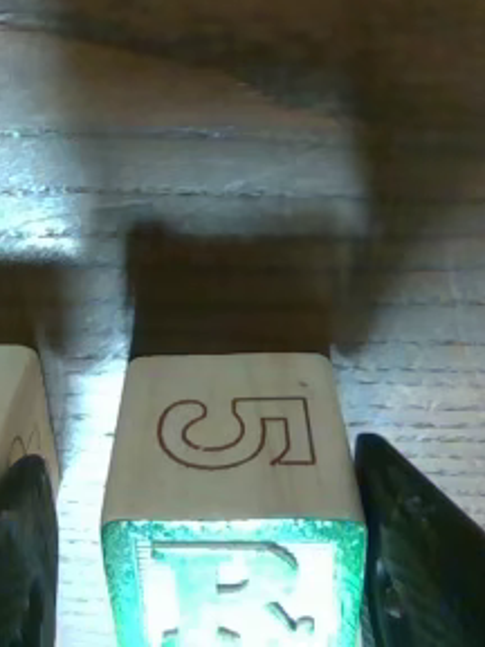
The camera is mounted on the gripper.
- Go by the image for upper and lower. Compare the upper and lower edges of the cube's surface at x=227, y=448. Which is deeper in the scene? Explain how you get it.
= Normal (right, down, forward): [0.01, -0.80, -0.60]
Result: upper
